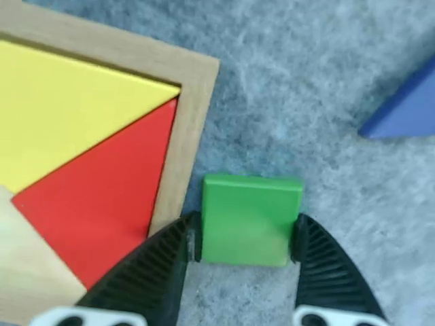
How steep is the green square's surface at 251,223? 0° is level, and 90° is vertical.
3°
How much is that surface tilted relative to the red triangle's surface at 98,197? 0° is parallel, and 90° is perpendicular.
2°
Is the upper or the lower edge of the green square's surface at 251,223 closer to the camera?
the upper edge
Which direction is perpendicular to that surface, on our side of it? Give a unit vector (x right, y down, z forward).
(-0.05, 0.38, -0.92)
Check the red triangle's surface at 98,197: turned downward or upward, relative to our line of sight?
downward
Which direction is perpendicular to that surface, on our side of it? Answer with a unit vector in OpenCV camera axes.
(-0.04, 0.36, -0.93)
